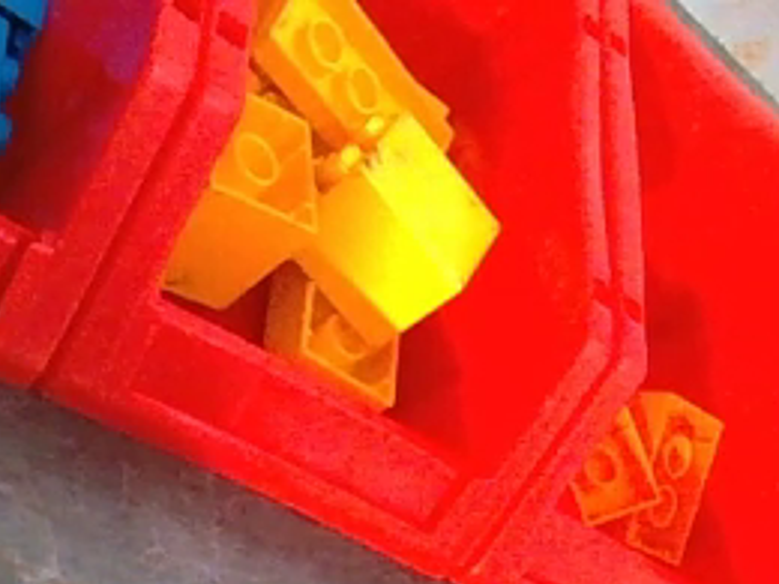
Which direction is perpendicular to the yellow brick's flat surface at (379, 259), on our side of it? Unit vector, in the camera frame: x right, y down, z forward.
[-0.28, 0.45, -0.85]

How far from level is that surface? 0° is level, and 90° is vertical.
86°

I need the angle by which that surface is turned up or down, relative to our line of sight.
down by 27°

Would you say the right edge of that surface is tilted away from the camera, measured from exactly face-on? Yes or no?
no

